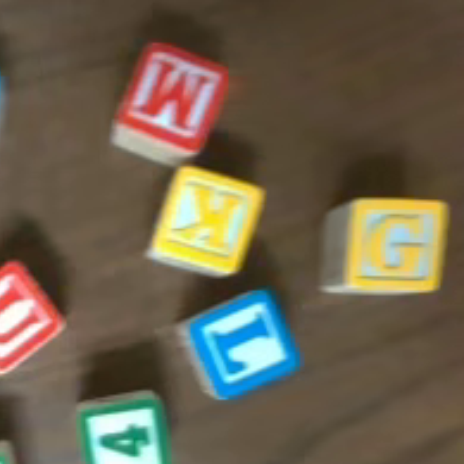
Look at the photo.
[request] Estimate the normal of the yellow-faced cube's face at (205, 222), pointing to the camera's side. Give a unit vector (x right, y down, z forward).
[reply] x=0.18, y=-0.10, z=-0.98
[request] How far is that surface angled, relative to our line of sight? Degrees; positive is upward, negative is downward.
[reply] 7
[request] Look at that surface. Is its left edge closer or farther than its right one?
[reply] closer
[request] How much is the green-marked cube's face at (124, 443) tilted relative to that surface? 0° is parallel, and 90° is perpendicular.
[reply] 2 degrees
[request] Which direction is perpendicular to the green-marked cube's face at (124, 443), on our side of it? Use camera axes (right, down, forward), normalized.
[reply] x=0.18, y=-0.13, z=-0.97
